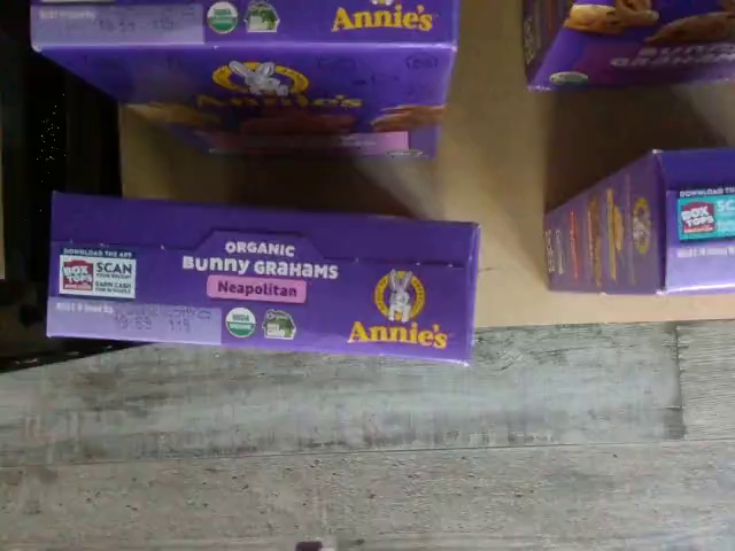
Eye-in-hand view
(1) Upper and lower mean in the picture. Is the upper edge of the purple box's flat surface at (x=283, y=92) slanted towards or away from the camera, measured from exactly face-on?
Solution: Towards.
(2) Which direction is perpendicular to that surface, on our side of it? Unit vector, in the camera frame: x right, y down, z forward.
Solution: (-0.01, 1.00, -0.03)
